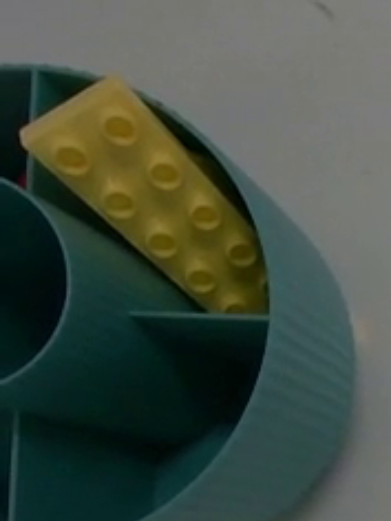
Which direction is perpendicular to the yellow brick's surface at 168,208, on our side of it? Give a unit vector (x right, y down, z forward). x=0.12, y=0.45, z=-0.88
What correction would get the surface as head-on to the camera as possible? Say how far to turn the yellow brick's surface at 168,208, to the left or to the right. turn it 6° to the left
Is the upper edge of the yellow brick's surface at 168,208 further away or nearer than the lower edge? nearer
